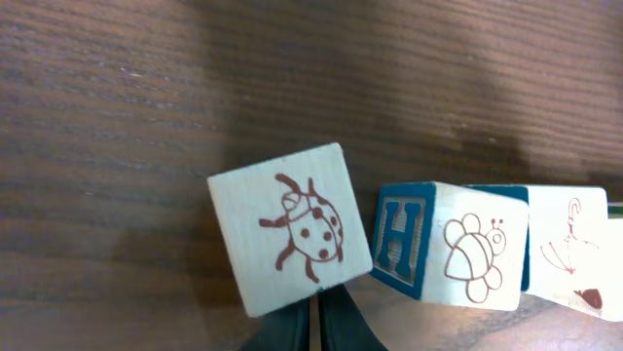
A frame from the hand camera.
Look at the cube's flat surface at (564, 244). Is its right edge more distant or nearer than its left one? more distant
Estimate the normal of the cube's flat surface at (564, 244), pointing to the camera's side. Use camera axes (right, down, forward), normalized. x=0.25, y=-0.03, z=-0.97
